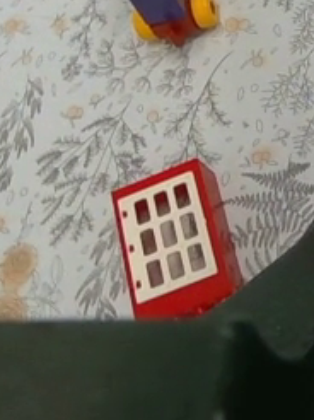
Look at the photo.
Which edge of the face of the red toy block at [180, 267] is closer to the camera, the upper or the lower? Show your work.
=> Normal (right, down, forward): x=-0.42, y=-0.29, z=-0.86
Result: lower
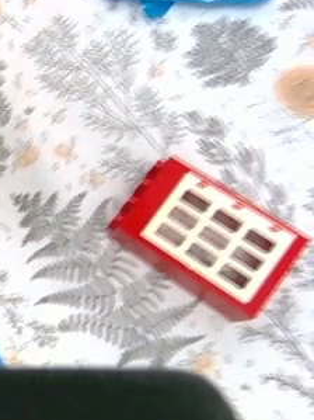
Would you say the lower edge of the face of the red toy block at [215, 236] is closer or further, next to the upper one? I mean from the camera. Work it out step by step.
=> Normal (right, down, forward): x=0.26, y=-0.25, z=-0.93
Result: closer
